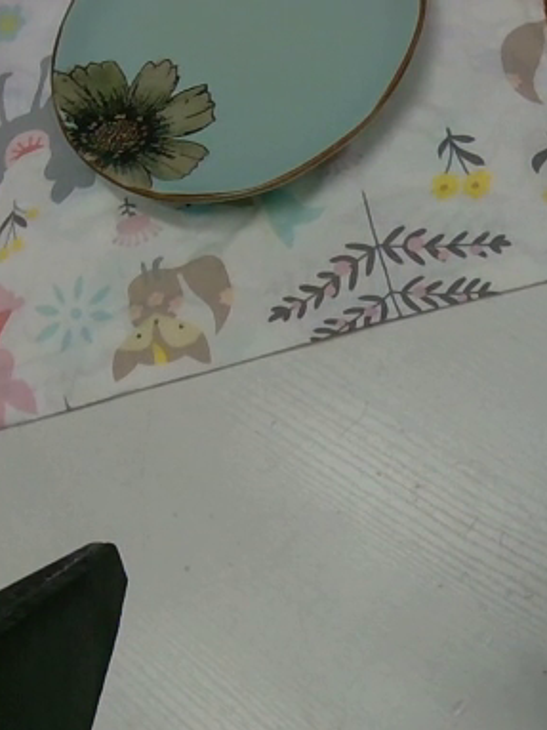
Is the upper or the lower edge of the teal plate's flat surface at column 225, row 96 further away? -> Upper.
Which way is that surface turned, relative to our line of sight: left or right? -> Left.
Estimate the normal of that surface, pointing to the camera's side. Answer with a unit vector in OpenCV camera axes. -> x=-0.29, y=-0.40, z=-0.87
